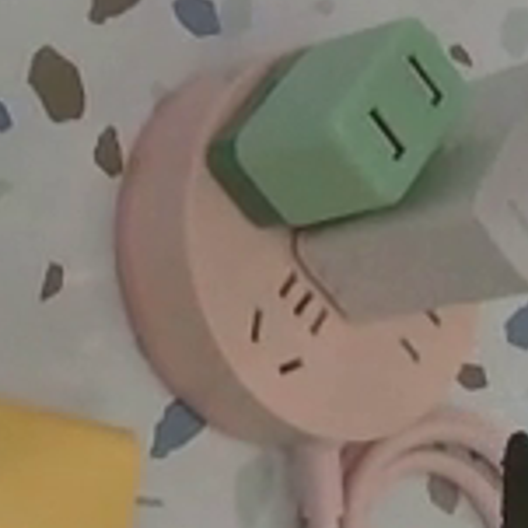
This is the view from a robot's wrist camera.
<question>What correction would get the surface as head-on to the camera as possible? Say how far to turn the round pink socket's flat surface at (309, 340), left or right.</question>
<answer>Turn it 42° left.</answer>
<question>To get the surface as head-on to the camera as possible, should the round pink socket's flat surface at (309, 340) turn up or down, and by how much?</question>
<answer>Turn it 4° down.</answer>
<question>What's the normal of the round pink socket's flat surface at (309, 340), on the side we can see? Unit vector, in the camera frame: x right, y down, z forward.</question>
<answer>[0.64, -0.09, -0.76]</answer>
